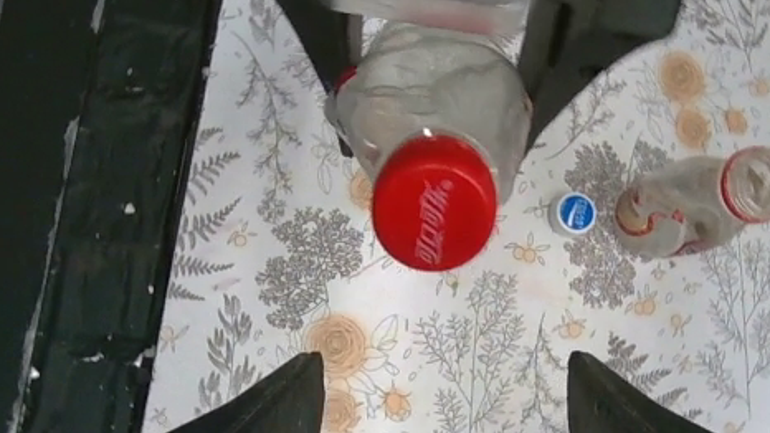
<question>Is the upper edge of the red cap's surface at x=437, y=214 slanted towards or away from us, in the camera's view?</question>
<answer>Towards.</answer>
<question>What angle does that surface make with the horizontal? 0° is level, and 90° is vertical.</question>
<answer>32 degrees.</answer>
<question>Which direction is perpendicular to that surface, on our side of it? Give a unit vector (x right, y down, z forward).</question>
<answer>(-0.13, 0.29, -0.95)</answer>
